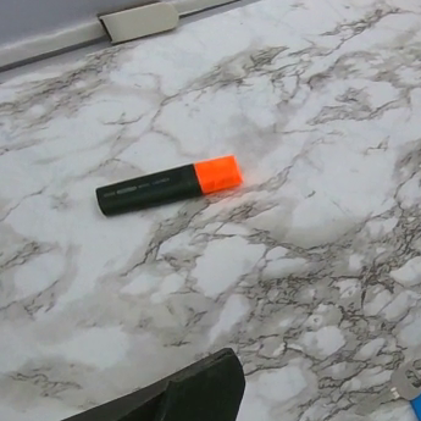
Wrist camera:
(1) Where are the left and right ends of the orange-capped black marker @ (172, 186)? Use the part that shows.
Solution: (98, 203) and (239, 169)
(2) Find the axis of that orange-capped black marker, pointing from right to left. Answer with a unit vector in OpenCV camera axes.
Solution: [-0.96, 0.29, 0.03]
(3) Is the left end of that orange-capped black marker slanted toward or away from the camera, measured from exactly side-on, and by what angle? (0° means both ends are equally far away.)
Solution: Away by 5 degrees.
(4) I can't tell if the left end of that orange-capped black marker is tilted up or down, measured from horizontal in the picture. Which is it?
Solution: Down.
